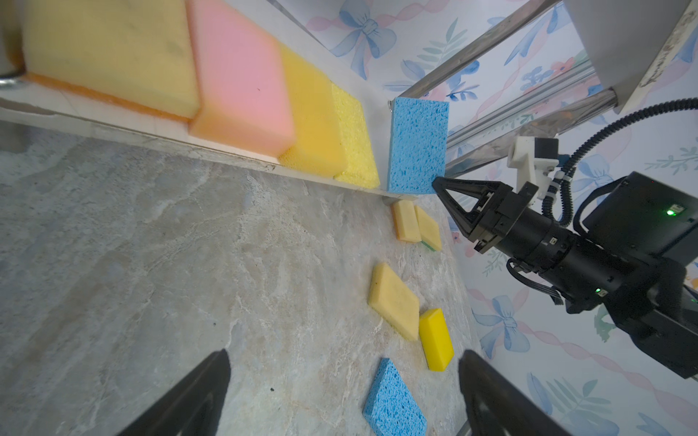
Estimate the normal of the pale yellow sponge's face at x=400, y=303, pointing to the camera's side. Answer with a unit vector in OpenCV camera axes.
[0.74, -0.31, -0.60]

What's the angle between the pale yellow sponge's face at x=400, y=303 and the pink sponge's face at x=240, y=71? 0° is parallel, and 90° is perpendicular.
1 deg.

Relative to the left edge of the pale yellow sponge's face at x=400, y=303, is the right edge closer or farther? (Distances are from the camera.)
Farther.

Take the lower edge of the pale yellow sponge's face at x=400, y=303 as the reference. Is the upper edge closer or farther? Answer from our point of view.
Farther.

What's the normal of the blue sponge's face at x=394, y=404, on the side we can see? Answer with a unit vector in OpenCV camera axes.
[0.74, -0.32, -0.59]

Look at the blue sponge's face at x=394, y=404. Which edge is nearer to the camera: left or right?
The left edge.

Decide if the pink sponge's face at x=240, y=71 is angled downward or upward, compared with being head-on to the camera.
Up.

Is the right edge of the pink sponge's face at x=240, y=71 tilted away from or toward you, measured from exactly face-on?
Away.

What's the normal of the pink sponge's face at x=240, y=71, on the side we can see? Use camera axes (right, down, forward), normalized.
[0.75, -0.31, -0.59]

